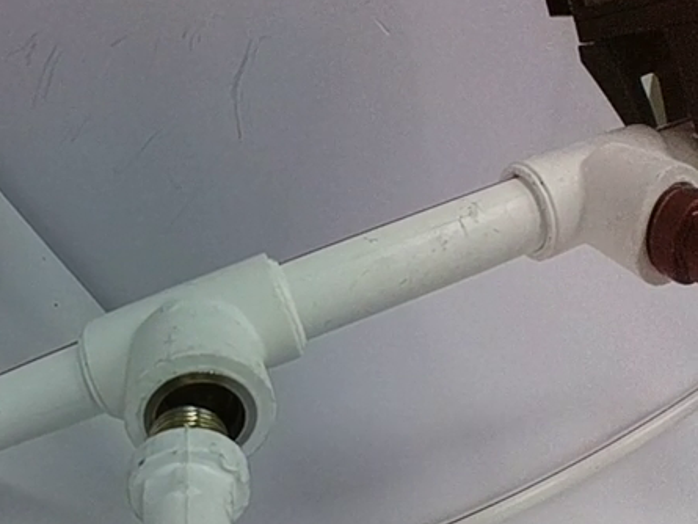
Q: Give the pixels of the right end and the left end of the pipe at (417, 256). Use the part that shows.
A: (538, 206) and (295, 306)
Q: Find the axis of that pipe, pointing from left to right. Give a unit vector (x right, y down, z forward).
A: [0.89, -0.36, 0.28]
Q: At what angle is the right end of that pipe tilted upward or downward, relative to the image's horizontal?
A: 22° up
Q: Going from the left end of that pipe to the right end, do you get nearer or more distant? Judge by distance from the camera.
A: more distant
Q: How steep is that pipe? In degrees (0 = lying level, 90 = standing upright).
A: 82°
